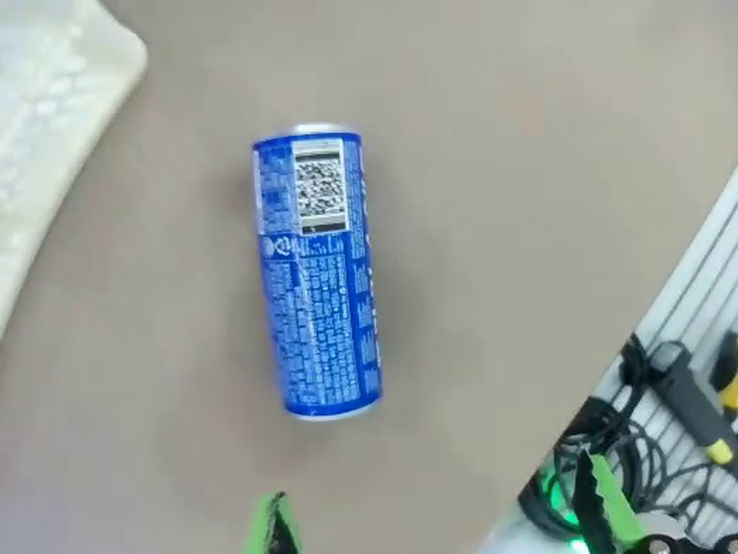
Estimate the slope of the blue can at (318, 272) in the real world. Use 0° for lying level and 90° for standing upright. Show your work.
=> Ends: upper (308, 124); lower (336, 418)
Axis, lower to upper (right, down, forward): x=-0.08, y=-0.98, z=-0.15
Up: x=0.13, y=0.13, z=-0.98
Result: 1°.
